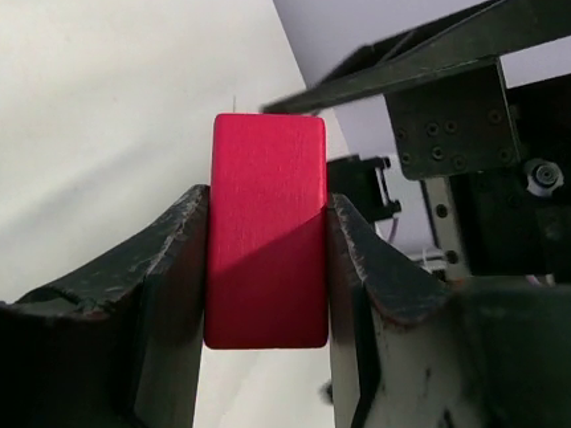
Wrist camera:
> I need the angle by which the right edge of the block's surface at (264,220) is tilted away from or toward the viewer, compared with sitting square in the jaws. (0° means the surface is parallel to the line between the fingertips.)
3° away
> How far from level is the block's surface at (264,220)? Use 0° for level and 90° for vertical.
57°
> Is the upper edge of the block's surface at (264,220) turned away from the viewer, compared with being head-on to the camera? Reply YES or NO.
YES
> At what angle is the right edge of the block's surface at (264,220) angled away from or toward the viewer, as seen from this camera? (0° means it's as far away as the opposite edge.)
1° away
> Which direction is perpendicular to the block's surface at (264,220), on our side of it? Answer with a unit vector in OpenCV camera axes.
(0.05, -0.20, -0.98)
